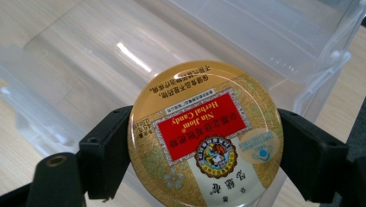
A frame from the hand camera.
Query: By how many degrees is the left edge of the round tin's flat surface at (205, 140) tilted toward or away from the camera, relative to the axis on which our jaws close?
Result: 0 deg
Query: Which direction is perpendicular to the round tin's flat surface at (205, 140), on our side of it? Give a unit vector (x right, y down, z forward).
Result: [0.01, -0.20, -0.98]
